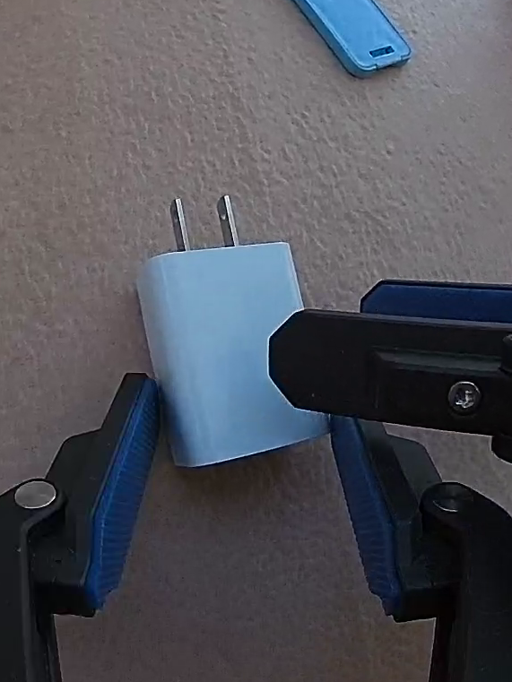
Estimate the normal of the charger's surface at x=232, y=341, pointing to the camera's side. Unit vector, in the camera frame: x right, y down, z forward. x=0.30, y=-0.13, z=-0.94
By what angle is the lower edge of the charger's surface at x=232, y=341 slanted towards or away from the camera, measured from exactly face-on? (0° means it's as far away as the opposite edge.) Towards by 8 deg.
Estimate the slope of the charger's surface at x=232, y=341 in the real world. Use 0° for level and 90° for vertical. 6 deg.
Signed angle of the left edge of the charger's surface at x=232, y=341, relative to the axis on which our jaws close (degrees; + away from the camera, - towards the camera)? -16
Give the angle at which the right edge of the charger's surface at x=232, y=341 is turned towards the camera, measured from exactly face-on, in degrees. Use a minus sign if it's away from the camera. -15
